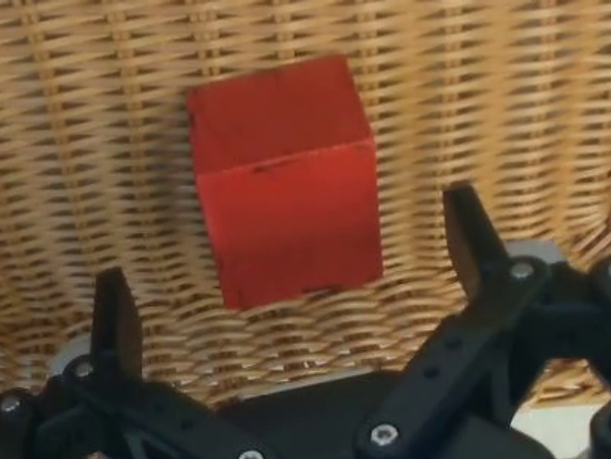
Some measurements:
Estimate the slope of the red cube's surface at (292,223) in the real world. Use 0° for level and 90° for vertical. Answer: 3 deg
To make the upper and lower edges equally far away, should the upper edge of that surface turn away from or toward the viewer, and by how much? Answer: turn it 34 deg away from the viewer
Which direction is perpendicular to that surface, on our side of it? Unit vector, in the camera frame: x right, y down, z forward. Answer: (0.15, 0.56, -0.82)
